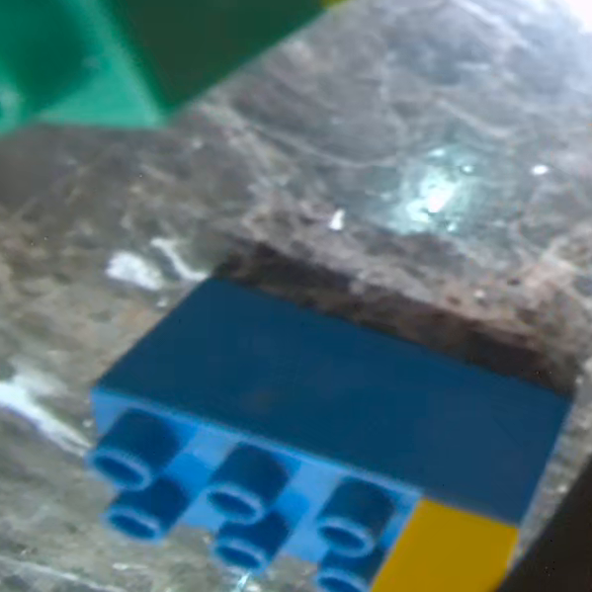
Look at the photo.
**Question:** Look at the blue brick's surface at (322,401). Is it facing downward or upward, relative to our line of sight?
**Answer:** Upward

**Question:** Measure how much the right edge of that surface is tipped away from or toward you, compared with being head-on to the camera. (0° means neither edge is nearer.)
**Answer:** Toward me by 6°

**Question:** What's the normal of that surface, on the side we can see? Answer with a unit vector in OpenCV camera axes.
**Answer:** (-0.09, -0.58, -0.81)

